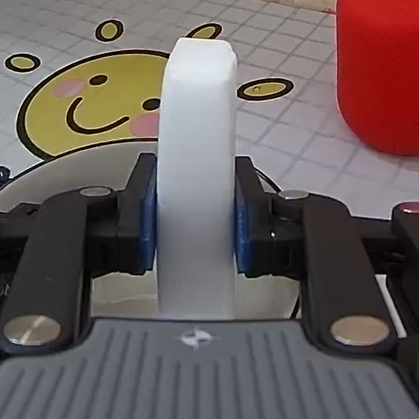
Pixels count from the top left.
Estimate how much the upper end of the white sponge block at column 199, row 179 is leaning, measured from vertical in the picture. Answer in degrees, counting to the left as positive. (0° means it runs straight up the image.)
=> -2
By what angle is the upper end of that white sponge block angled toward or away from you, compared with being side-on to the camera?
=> 6° toward
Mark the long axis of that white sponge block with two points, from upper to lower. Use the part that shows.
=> column 202, row 38 and column 195, row 319
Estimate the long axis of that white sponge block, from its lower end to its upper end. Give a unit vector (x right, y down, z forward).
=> [0.03, -0.99, -0.16]
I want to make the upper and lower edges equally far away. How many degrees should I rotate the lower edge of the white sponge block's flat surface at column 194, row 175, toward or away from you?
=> turn it 5° toward me
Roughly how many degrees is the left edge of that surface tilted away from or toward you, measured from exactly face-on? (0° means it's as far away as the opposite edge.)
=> 2° away
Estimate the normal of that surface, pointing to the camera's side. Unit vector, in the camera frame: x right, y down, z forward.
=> [-0.02, 0.15, -0.99]
